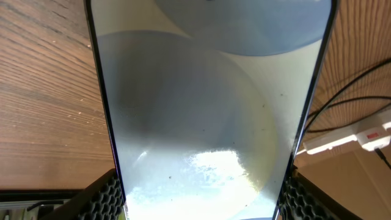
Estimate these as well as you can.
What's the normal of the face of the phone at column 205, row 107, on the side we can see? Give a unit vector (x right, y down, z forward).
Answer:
(0.00, 0.41, -0.91)
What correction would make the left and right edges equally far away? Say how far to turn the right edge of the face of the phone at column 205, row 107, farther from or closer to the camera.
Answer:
Turn it closer to the camera by 3°.
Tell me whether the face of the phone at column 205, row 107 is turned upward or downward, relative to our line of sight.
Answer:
Downward.
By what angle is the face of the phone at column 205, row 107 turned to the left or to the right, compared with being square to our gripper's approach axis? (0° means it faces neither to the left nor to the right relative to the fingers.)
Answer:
To the right by 1°.
